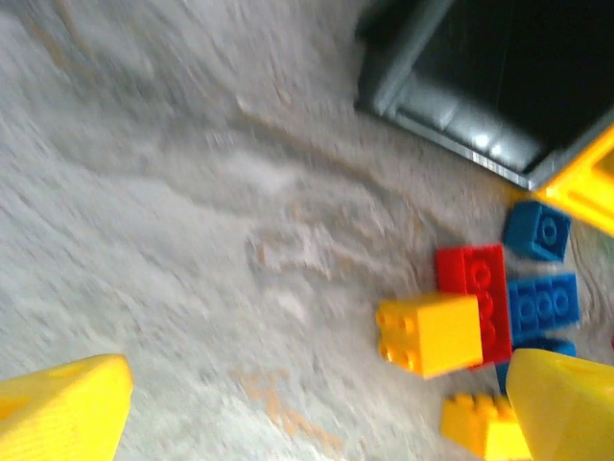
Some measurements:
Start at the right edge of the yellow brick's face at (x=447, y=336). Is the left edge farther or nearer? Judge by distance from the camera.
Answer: nearer
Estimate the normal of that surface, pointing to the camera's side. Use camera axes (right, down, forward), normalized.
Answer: x=0.38, y=-0.09, z=-0.92
